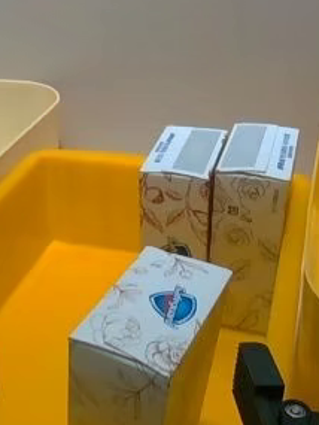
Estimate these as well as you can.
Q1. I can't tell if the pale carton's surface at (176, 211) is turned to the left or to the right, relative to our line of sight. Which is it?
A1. Left

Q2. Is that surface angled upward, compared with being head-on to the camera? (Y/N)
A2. N

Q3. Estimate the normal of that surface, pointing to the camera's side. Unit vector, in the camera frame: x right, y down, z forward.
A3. (-0.27, 0.48, -0.84)

